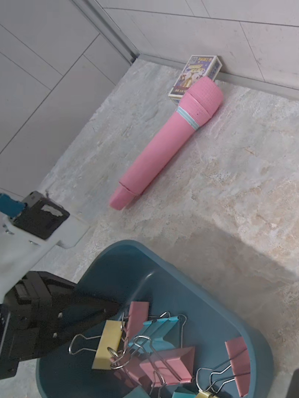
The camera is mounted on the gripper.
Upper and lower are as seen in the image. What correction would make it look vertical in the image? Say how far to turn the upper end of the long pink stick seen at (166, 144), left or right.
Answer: Turn it 40° left.
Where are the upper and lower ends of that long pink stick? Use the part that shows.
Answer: (215, 84) and (113, 208)
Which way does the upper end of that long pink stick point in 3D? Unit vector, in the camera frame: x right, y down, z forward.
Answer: x=0.59, y=-0.77, z=-0.26
